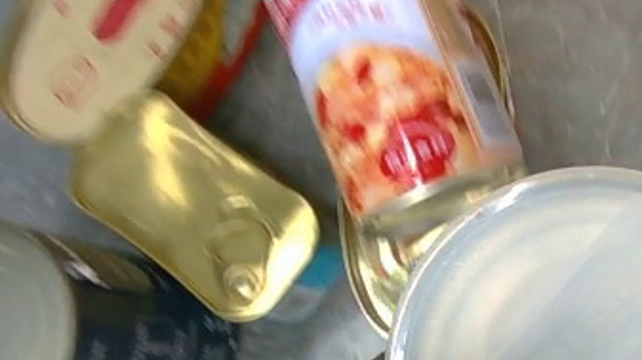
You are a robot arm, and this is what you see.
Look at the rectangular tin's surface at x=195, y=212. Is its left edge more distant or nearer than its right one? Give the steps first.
Normal (right, down, forward): [-0.34, -0.24, -0.91]
Result: More distant.

